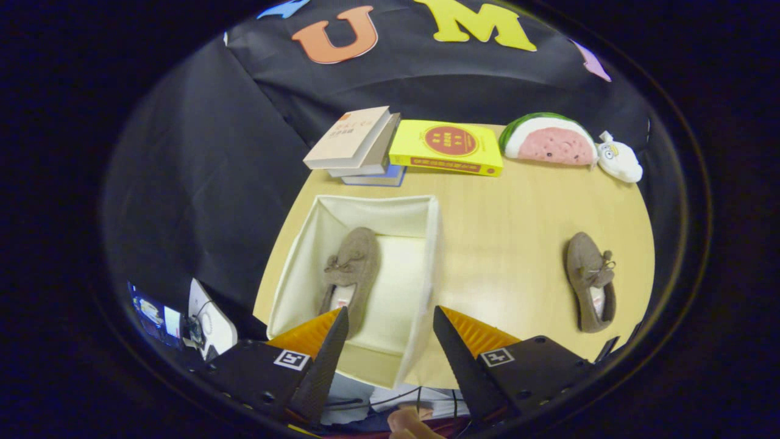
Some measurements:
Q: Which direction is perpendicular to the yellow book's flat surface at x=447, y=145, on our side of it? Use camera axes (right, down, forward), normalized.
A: x=-0.13, y=-0.43, z=-0.89
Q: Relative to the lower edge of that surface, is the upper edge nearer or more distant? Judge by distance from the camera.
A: More distant
